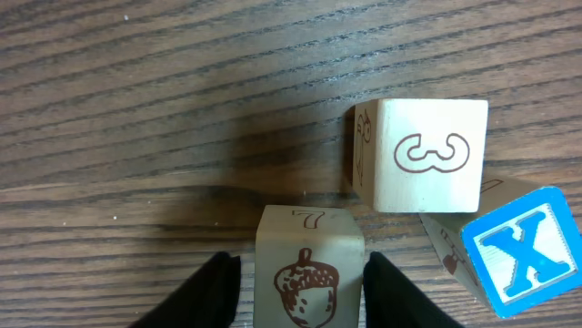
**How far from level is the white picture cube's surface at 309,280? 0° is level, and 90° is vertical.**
2°

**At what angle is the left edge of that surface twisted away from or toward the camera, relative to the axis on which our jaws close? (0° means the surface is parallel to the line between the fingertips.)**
0°

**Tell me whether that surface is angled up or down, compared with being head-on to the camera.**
Down

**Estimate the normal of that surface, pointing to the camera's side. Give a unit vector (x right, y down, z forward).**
(-0.01, 0.11, -0.99)

